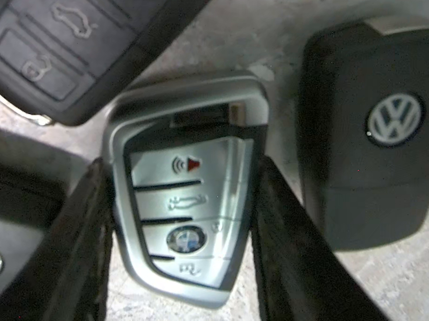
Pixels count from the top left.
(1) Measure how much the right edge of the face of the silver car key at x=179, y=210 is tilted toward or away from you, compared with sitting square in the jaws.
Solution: away from me by 2 degrees
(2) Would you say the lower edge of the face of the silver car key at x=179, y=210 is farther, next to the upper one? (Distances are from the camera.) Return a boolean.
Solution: true
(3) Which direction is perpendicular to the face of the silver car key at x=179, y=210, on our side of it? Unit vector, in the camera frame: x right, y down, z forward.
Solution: x=0.14, y=0.61, z=-0.78
